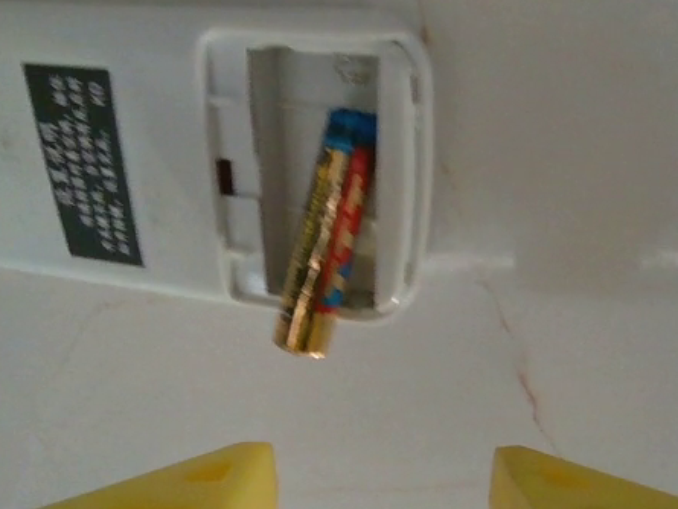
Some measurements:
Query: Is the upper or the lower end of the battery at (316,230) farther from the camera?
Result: the lower end
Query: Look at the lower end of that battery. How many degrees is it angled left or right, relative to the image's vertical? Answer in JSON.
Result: {"direction": "left", "degrees": 14}
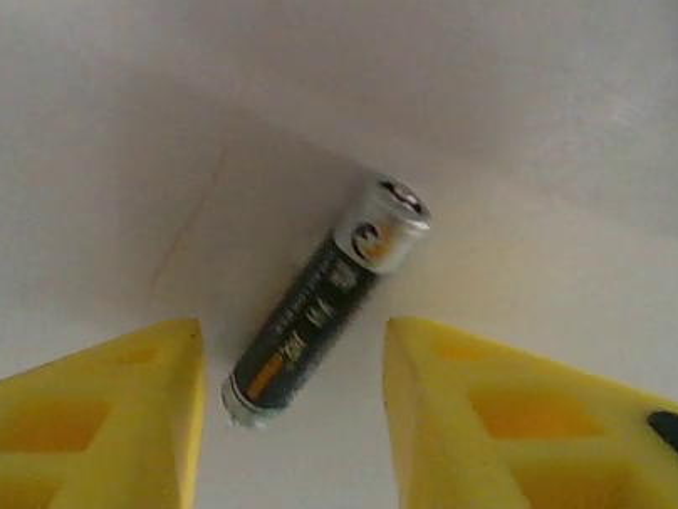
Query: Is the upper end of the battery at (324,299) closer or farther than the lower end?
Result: closer
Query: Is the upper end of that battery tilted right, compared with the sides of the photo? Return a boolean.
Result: true
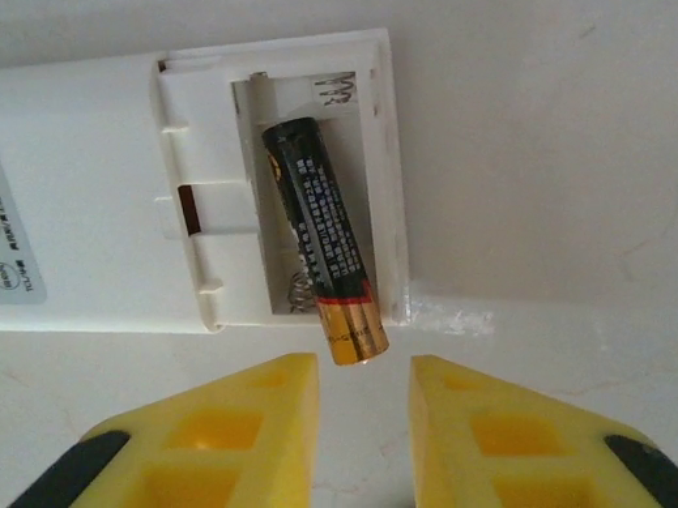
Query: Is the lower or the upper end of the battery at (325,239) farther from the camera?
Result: the lower end
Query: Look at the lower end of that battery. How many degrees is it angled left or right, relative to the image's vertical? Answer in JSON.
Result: {"direction": "right", "degrees": 18}
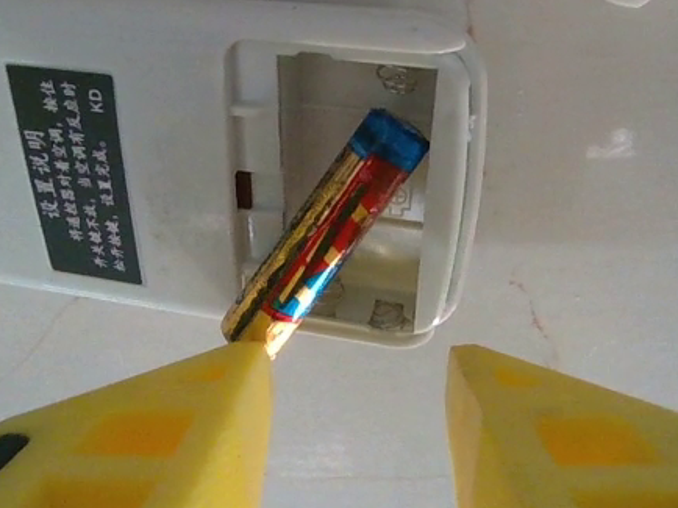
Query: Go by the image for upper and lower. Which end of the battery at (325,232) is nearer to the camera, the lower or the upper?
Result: the upper end
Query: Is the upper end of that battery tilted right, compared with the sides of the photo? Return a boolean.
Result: true
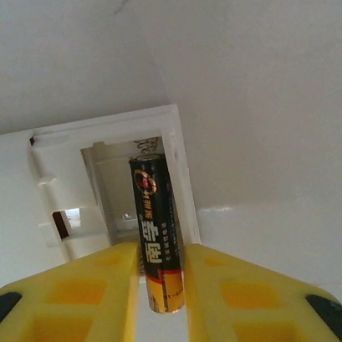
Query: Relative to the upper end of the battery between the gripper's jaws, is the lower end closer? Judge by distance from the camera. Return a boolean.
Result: false
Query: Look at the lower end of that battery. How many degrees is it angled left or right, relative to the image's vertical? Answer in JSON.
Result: {"direction": "right", "degrees": 7}
